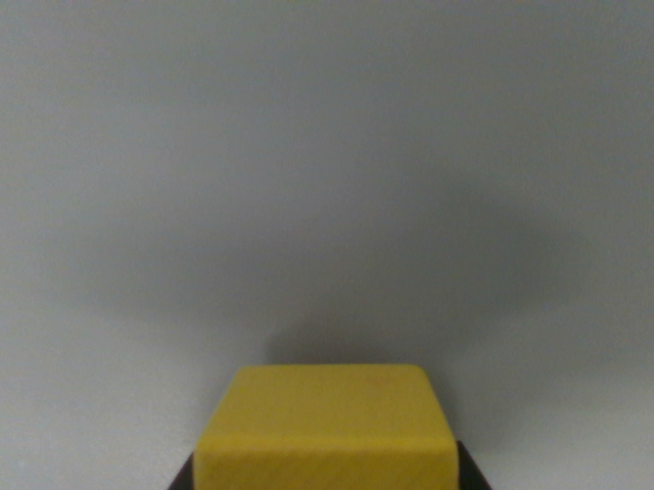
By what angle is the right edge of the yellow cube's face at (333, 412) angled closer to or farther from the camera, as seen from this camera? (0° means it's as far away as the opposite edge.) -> farther from the camera by 3°
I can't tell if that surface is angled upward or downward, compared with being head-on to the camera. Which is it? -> upward
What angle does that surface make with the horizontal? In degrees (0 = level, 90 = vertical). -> 89°
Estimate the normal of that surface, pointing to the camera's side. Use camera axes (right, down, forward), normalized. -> (0.02, -0.99, -0.13)
